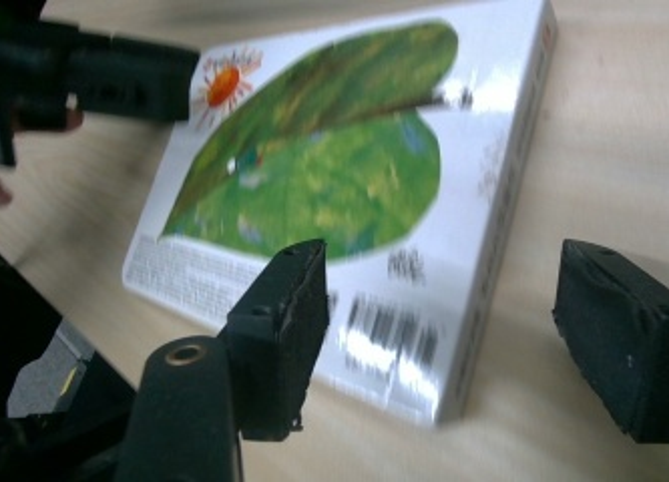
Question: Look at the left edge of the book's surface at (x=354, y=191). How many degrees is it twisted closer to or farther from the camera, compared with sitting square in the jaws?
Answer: 31 deg farther.

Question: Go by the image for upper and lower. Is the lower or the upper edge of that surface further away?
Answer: Upper.

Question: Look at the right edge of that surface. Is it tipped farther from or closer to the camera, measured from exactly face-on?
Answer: Closer.

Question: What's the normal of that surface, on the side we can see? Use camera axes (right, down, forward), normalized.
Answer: x=-0.62, y=-0.25, z=-0.74

